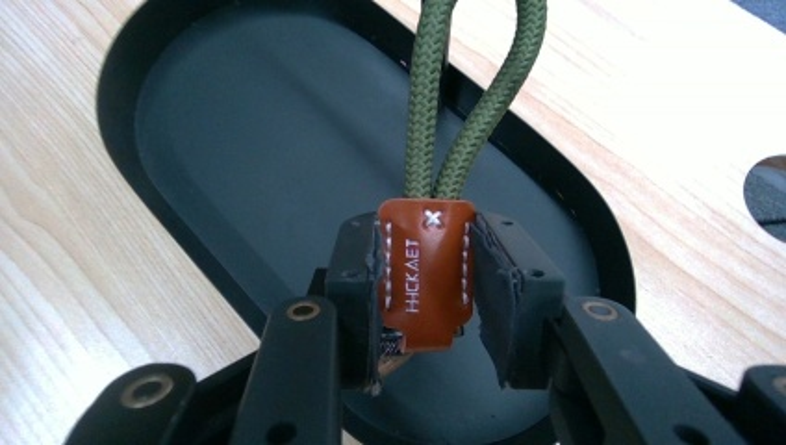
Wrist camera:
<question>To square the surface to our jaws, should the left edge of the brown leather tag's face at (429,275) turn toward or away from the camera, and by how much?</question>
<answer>Turn it 3 degrees away from the camera</answer>
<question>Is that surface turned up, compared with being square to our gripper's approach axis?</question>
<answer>Yes</answer>
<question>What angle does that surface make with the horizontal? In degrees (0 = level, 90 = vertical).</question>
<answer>13 degrees</answer>
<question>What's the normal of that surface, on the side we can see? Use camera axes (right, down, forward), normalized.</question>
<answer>x=0.05, y=-0.06, z=-1.00</answer>
